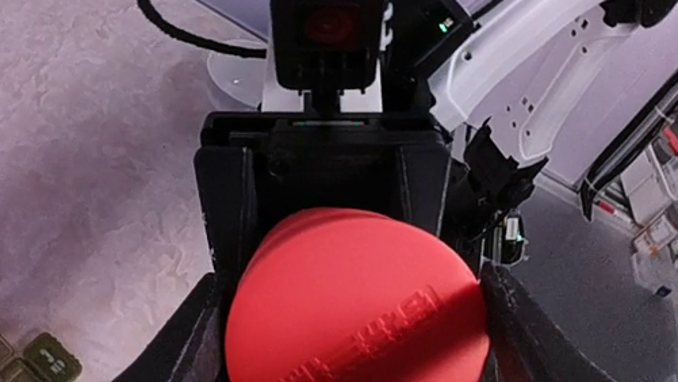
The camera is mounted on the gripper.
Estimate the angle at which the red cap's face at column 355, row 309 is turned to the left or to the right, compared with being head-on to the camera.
8° to the right
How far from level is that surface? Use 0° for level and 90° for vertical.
37°
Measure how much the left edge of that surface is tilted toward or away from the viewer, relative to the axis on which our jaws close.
8° toward the viewer
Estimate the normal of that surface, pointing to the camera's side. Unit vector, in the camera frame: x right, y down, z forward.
[0.10, -0.11, -0.99]
